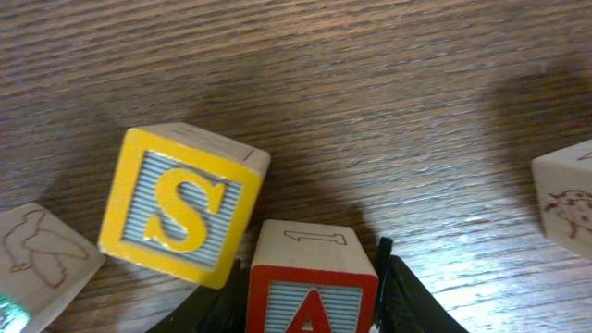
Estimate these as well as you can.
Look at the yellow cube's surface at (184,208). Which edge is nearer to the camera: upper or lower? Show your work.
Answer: Normal (right, down, forward): (-0.01, 0.18, -0.98)
Result: The upper edge.
